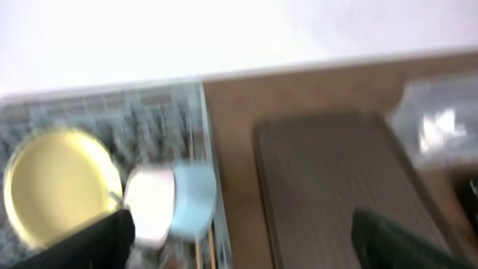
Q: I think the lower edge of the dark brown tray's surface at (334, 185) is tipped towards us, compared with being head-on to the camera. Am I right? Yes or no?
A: Yes
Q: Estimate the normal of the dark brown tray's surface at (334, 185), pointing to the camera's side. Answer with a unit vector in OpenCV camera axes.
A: x=-0.03, y=-0.60, z=-0.80
